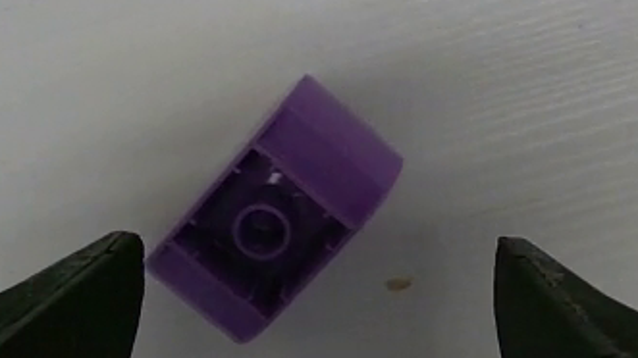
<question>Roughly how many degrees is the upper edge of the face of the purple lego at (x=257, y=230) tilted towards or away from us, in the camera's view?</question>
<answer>18° towards.</answer>
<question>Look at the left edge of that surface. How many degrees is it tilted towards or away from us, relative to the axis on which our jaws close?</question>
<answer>0°.</answer>
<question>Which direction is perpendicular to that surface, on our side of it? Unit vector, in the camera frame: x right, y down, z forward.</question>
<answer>[-0.05, 0.24, -0.97]</answer>
